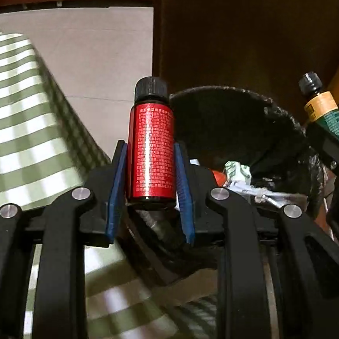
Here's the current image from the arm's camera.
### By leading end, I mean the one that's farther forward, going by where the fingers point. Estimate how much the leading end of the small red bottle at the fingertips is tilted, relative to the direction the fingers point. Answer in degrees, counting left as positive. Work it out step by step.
Ends: upper <150, 76>; lower <149, 210>
Axis, lower to upper (right, down, forward): x=-0.04, y=-0.94, z=0.34
Fingers: x=-0.08, y=-0.56, z=0.82
Result: 0

